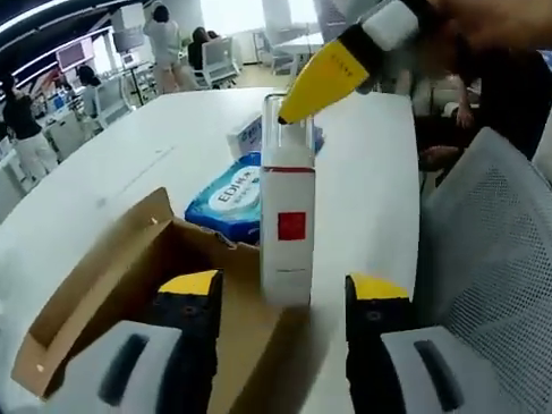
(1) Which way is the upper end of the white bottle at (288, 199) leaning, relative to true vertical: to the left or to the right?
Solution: Right
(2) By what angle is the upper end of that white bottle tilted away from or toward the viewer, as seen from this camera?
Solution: 6° toward
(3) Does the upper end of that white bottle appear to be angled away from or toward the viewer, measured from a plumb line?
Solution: Away
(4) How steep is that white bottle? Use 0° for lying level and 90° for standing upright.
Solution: 51°
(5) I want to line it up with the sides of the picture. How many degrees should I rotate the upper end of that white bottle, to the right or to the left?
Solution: Turn it 2° left
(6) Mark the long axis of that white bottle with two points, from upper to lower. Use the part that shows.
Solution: (291, 93) and (283, 305)
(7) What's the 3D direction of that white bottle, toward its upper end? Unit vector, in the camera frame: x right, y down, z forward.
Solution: x=0.03, y=-0.99, z=-0.12
